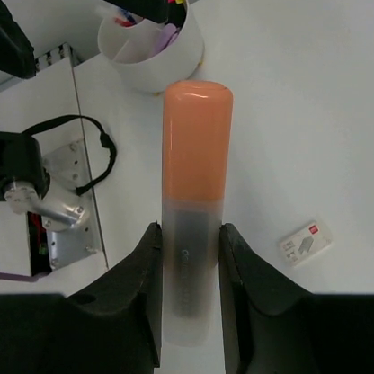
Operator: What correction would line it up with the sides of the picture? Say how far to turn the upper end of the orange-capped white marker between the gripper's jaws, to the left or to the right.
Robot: Turn it 3° left.
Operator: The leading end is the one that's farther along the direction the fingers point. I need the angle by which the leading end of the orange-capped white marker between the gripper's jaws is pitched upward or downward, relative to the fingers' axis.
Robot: 62° up.
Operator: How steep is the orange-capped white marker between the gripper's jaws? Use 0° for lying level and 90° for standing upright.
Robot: 38°.
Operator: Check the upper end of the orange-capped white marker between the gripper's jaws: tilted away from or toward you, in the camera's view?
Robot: Toward.
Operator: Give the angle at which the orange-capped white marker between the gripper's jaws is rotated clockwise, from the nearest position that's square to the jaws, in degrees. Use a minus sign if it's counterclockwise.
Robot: 4
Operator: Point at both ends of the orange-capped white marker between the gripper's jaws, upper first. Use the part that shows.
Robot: [199, 80] and [185, 345]
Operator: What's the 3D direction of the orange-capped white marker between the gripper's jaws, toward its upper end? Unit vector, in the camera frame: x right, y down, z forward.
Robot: x=0.04, y=-0.93, z=-0.37
